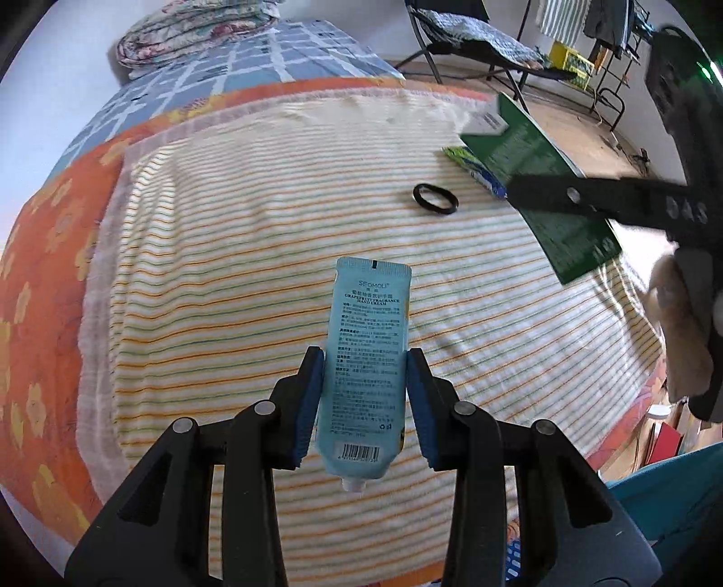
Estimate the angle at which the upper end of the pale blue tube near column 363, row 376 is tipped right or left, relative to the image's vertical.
right by 4°

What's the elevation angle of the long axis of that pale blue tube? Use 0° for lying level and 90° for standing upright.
2°

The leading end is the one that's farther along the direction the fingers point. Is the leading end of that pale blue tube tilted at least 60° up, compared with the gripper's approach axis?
no

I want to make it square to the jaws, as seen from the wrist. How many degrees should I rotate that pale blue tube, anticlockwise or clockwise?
turn it anticlockwise by 5°

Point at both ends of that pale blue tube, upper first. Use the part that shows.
column 370, row 258 and column 355, row 491

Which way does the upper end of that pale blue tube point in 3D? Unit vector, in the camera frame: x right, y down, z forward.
x=0.07, y=-0.91, z=0.40

